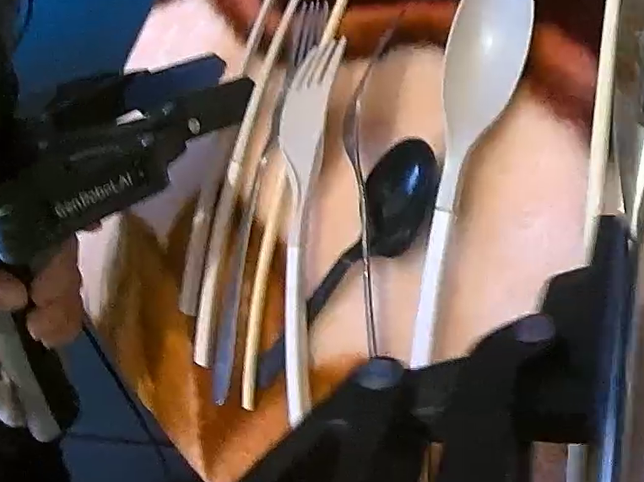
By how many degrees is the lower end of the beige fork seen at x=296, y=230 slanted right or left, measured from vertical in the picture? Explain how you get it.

Ends: lower x=305, y=427; upper x=320, y=33
Result: 2° left

